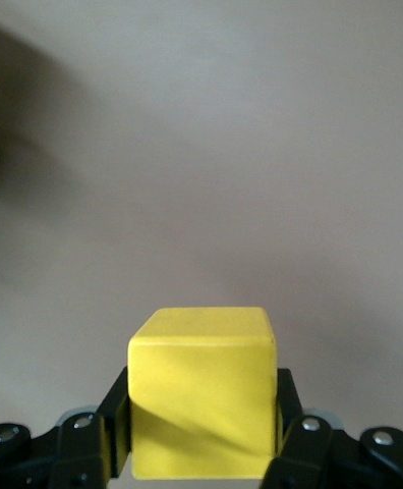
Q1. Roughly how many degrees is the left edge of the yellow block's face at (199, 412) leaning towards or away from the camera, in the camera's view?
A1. away from the camera by 6 degrees

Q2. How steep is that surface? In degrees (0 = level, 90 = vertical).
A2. 13 degrees

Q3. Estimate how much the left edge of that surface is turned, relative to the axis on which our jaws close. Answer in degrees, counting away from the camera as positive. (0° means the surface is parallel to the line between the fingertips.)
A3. 1

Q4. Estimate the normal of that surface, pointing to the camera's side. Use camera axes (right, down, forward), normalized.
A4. [-0.10, 0.01, -1.00]

